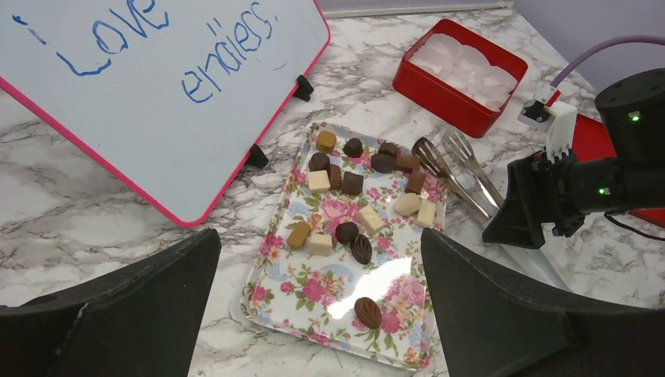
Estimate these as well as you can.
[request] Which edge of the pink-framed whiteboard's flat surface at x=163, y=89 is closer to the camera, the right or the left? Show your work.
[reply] Normal (right, down, forward): x=0.79, y=-0.04, z=-0.62
Result: Left.
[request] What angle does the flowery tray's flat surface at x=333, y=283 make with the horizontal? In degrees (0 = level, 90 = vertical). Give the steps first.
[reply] Normal (right, down, forward): x=0.17, y=-0.52, z=-0.84
Up: x=0.17, y=-0.53, z=-0.83
Result: 1 degree.
